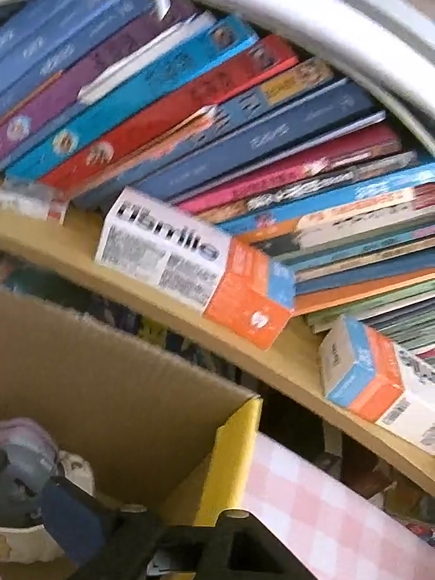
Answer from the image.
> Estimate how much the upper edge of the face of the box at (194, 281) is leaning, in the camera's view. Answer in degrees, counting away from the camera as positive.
-24
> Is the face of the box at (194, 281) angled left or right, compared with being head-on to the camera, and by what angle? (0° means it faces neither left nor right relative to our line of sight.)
Left by 7°
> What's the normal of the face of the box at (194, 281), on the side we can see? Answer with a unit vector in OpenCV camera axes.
(-0.08, 0.42, -0.91)
